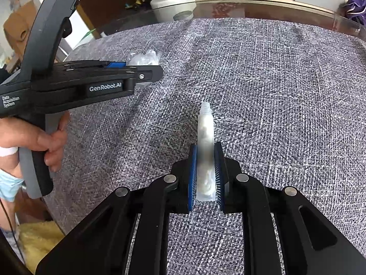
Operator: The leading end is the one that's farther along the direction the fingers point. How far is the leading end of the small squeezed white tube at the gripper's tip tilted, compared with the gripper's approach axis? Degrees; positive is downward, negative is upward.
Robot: -43
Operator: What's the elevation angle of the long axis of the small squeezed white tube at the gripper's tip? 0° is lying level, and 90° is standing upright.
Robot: 0 degrees
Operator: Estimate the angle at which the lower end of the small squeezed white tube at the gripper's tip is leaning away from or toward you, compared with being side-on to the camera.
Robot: 19 degrees toward
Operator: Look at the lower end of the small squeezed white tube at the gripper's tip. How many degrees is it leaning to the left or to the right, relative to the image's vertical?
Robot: 1 degree right
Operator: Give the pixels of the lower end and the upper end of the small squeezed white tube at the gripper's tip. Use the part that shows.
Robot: x=206, y=201 and x=204, y=102
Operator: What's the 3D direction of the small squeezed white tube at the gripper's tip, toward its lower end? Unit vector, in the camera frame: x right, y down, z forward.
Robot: x=-0.05, y=0.93, z=-0.37
